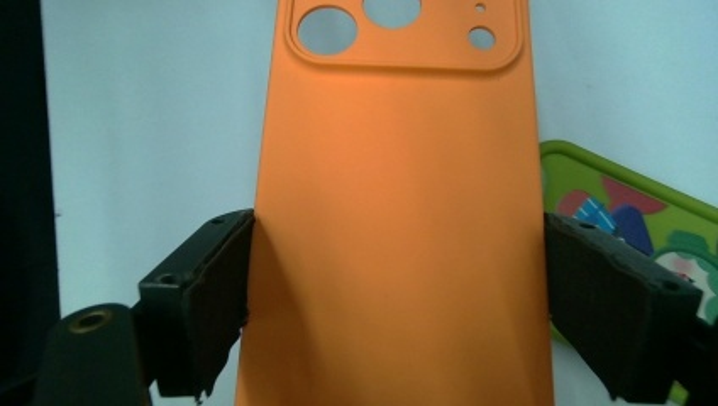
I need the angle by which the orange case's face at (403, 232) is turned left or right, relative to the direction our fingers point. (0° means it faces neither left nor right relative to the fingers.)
Left by 2 degrees.
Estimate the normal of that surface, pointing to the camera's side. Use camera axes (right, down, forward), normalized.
x=-0.02, y=-0.19, z=-0.98
